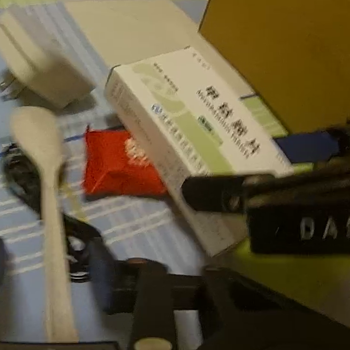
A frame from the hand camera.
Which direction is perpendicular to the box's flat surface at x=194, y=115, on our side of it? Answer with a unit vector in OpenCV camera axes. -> (0.40, -0.46, -0.79)
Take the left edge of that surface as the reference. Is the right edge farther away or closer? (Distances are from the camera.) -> Farther away
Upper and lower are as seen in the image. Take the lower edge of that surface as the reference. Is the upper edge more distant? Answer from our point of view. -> Yes
